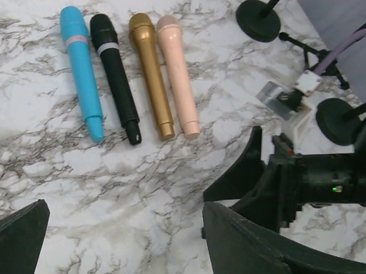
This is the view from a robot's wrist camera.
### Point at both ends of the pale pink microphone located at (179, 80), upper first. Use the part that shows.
(164, 16) and (193, 138)

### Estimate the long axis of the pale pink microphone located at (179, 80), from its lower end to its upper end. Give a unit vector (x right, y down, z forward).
x=-0.21, y=-0.93, z=0.29

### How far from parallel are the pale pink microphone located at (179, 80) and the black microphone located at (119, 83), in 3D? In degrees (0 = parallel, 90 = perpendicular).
7°

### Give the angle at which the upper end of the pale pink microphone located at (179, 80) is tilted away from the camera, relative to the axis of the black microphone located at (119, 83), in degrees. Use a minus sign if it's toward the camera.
4

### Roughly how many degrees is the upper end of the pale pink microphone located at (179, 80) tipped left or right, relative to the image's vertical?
left by 13°

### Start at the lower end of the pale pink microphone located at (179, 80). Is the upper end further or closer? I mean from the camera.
further

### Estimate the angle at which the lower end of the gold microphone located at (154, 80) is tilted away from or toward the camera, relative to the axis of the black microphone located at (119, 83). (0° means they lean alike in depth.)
toward the camera by 3°

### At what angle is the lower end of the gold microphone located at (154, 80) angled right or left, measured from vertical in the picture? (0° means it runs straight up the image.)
right by 13°

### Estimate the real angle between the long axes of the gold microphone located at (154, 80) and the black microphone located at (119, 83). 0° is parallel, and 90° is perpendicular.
6°

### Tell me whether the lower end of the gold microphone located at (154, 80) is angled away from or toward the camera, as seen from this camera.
toward the camera

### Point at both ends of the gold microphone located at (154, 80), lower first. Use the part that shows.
(168, 139) and (138, 13)

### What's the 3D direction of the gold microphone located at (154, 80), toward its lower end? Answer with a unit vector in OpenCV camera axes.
x=0.23, y=0.93, z=-0.29

